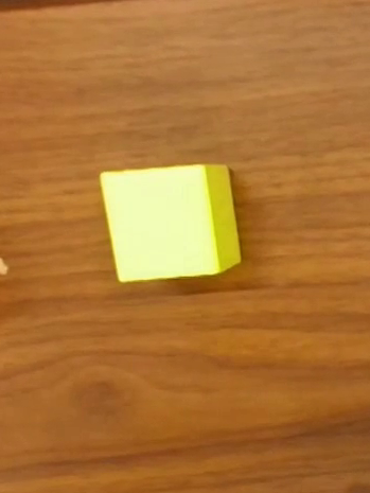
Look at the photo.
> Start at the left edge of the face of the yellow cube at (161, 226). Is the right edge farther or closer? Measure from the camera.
Closer.
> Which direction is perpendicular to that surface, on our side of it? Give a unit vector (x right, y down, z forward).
(-0.32, 0.11, -0.94)
